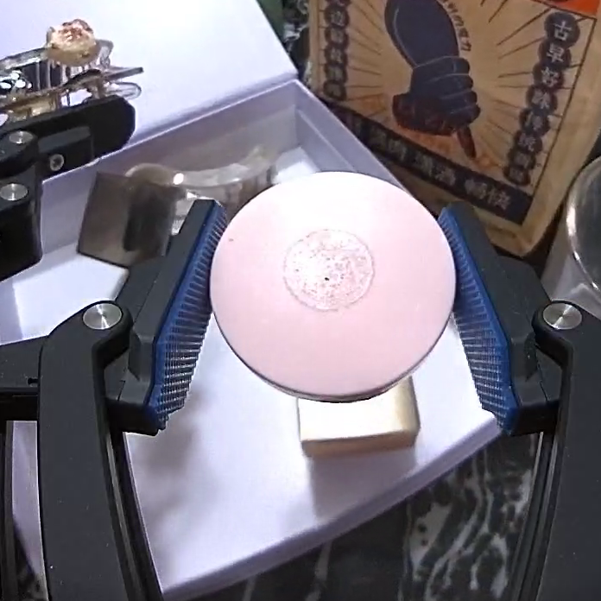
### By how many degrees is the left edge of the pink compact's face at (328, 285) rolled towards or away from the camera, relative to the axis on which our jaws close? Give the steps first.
Normal (right, down, forward): (-0.10, -0.28, -0.95)
Line between the fingertips: (1.00, 0.01, -0.06)
Result: 3° away from the camera

